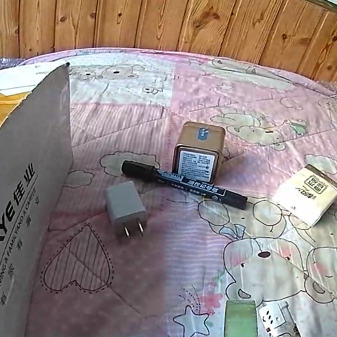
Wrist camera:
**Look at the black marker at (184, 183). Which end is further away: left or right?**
Left.

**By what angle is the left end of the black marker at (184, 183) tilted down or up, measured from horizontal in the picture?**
Up by 17 deg.

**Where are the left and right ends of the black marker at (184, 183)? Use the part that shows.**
(121, 165) and (247, 204)

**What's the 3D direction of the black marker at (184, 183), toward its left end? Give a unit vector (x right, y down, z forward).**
x=-0.93, y=-0.29, z=0.21

